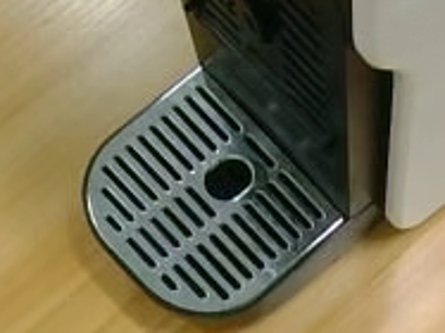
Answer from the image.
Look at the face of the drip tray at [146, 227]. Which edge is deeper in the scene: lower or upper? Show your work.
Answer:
Normal (right, down, forward): x=-0.15, y=-0.51, z=-0.85
Result: Upper.
